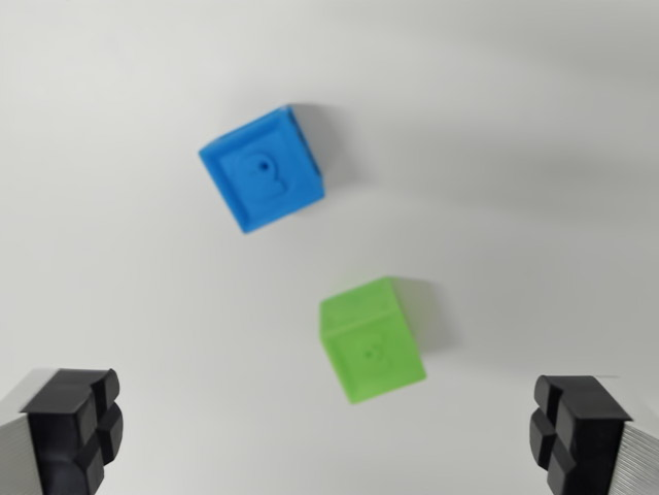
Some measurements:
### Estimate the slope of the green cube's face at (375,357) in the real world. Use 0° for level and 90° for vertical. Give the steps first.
Normal (right, down, forward): x=-0.01, y=0.26, z=-0.97
Up: x=0.01, y=0.32, z=-0.95
Result: 4 degrees

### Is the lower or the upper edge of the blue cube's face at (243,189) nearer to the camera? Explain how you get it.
Normal (right, down, forward): x=0.03, y=0.35, z=-0.94
Result: upper

